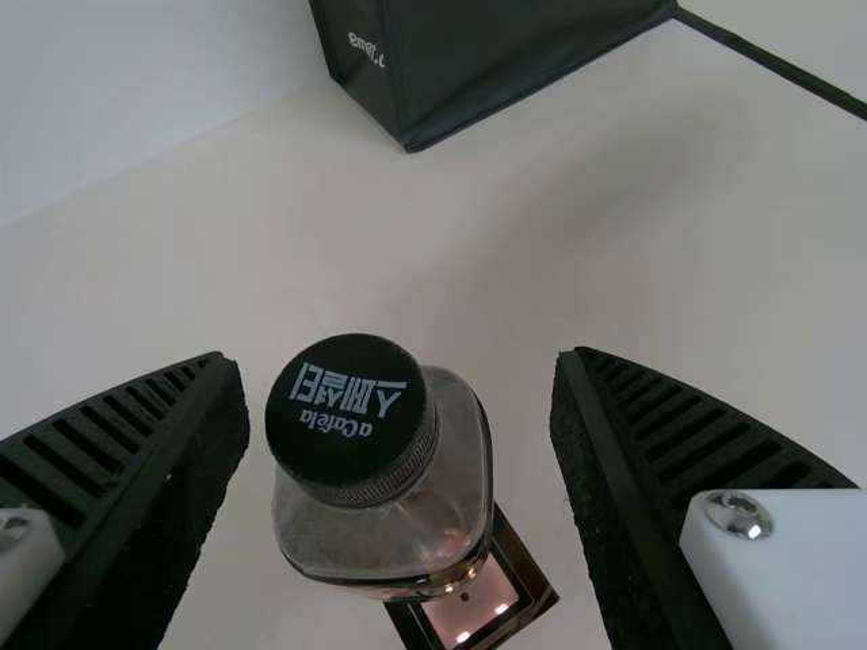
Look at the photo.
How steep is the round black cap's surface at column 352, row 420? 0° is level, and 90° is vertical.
3°
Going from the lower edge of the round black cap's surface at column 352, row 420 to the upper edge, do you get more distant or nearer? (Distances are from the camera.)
more distant
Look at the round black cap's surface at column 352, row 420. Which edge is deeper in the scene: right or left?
the left edge
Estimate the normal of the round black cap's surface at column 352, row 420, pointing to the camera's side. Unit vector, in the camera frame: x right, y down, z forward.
(-0.09, -0.45, -0.89)
